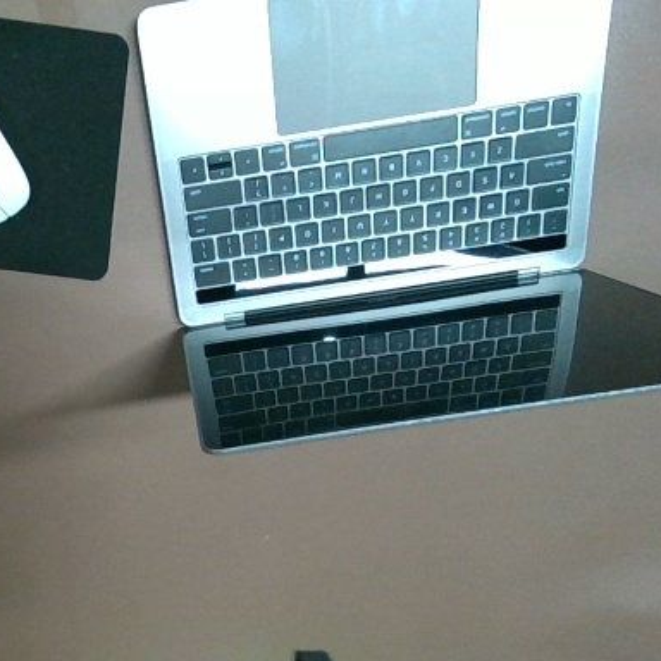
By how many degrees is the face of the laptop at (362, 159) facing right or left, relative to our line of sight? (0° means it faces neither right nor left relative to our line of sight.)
Right by 18 degrees
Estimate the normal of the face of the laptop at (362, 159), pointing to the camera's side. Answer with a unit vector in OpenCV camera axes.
x=0.26, y=0.27, z=-0.93
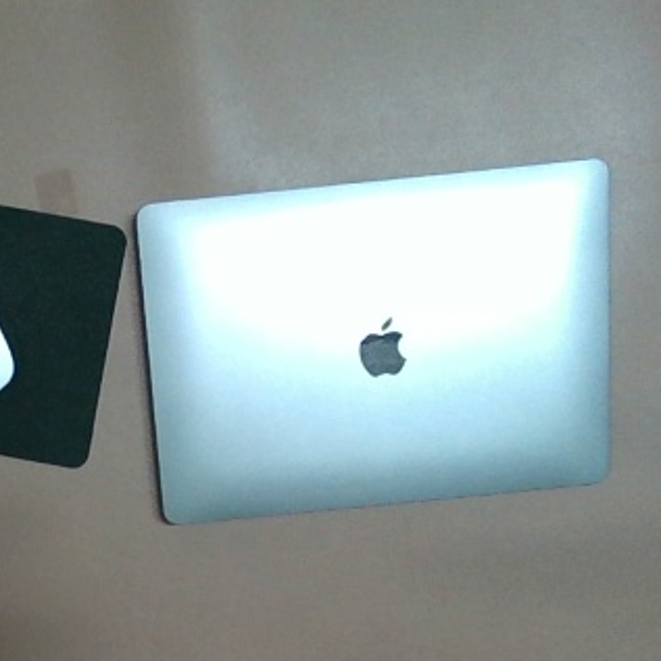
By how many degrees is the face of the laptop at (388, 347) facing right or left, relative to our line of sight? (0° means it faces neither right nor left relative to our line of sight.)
Right by 19 degrees
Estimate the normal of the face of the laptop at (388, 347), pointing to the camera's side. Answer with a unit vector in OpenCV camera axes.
x=0.26, y=-0.02, z=-0.97
